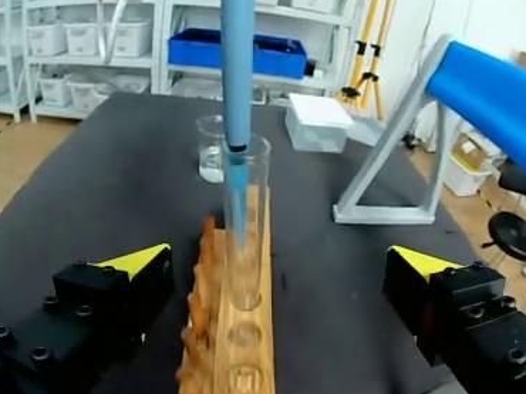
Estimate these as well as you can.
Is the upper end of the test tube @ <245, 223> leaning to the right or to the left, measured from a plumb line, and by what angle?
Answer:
left by 3 degrees
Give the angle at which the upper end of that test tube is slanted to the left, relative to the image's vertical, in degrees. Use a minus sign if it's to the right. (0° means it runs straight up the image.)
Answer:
-2
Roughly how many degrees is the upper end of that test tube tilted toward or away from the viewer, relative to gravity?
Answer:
toward by 1 degree
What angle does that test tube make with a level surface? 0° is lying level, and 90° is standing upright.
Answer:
87 degrees
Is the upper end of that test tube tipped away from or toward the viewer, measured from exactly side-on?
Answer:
toward
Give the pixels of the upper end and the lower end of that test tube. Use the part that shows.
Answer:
<249, 135> and <243, 310>
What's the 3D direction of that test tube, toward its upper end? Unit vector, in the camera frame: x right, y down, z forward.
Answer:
[0.07, -0.76, -0.64]
